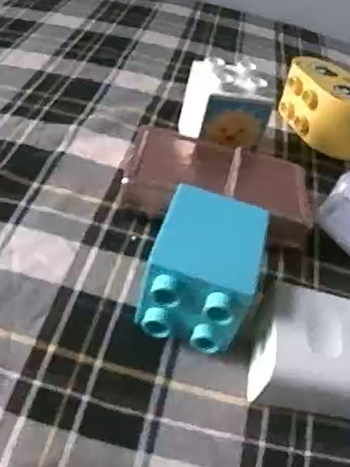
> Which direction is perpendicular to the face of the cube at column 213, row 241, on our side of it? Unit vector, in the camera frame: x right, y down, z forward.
[0.19, -0.67, -0.71]
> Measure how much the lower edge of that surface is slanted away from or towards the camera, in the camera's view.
Towards the camera by 43°
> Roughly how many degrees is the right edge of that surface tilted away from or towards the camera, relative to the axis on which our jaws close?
Away from the camera by 8°
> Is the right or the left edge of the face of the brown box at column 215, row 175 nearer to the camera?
The left edge
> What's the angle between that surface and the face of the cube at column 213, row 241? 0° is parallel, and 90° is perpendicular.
2°
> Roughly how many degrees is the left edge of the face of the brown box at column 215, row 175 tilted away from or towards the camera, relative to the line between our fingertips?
Towards the camera by 8°
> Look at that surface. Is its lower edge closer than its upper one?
Yes
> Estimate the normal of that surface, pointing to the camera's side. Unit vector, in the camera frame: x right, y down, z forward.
[0.19, -0.69, -0.69]
